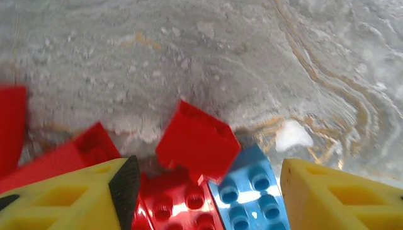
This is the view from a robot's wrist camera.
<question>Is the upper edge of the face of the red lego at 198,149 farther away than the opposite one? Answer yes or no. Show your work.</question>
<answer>Normal (right, down, forward): [0.01, 0.27, -0.96]
Result: no</answer>
